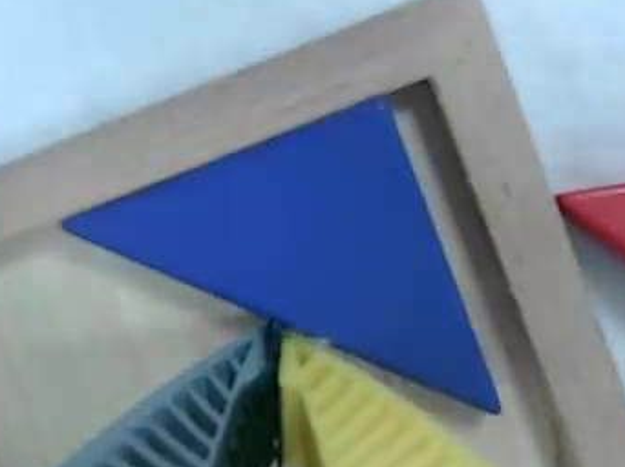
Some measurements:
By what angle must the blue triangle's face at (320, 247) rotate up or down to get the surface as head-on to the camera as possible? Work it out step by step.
Normal (right, down, forward): x=-0.07, y=0.18, z=-0.98
Result: turn it 12° up

